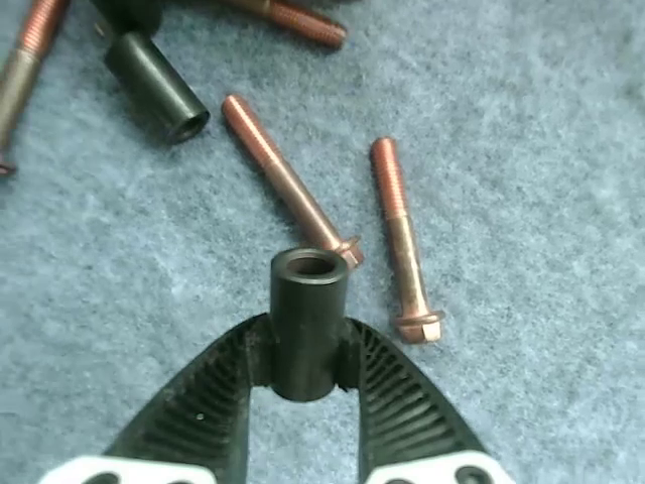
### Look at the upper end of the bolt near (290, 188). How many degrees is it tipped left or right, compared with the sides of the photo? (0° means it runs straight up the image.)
left by 35°

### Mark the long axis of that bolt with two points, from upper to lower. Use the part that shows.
(225, 98) and (349, 271)

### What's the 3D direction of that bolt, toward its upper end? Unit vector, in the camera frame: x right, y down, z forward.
[-0.58, -0.81, 0.05]

